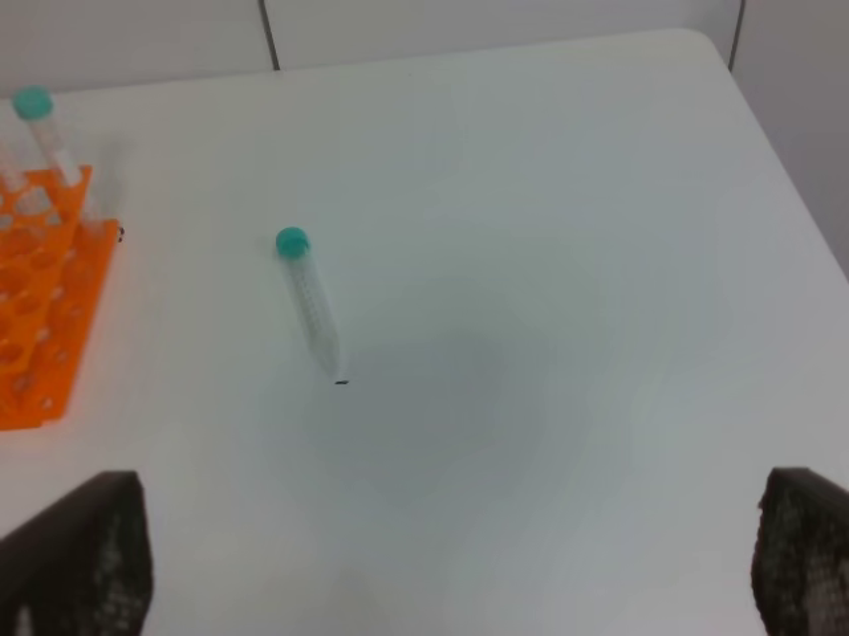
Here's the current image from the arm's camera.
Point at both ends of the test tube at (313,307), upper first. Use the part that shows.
(288,228) and (338,386)
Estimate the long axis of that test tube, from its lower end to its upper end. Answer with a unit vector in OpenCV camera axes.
(-0.31, -0.73, 0.61)
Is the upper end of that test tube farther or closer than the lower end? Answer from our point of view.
Farther
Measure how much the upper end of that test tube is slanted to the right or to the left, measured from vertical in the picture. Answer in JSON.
{"direction": "left", "degrees": 18}
